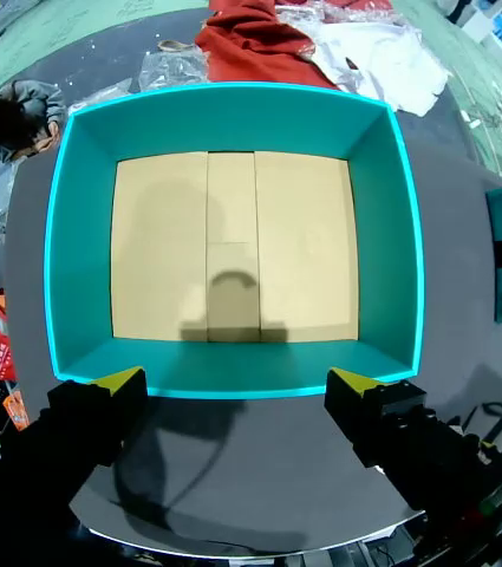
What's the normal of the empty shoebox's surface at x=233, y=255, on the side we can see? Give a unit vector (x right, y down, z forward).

x=0.05, y=0.01, z=-1.00

